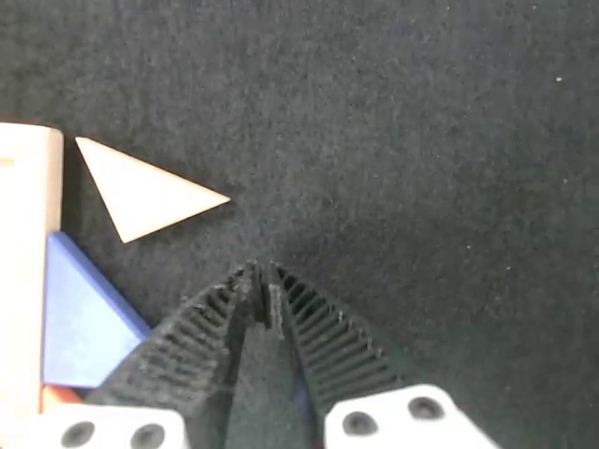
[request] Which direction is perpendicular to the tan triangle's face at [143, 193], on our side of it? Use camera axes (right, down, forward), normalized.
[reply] x=0.03, y=0.09, z=-1.00
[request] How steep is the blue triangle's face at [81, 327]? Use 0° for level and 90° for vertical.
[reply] 1°
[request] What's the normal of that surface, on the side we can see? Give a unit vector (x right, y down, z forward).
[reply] x=0.00, y=0.06, z=-1.00
